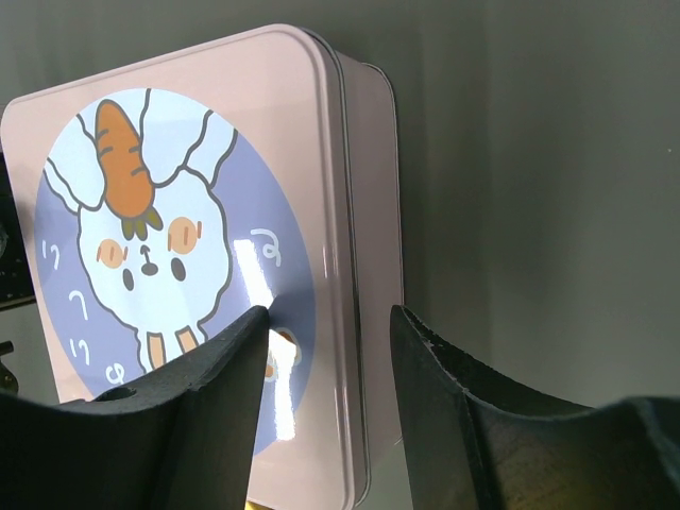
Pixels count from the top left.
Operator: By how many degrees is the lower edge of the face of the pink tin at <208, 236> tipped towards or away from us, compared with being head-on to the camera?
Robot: 9 degrees away from us.
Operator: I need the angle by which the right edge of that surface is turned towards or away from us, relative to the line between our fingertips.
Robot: 28 degrees towards us.
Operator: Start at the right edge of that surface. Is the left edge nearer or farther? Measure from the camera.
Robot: Farther.
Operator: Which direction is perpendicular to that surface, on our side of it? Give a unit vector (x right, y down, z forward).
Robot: x=-0.46, y=0.15, z=-0.88
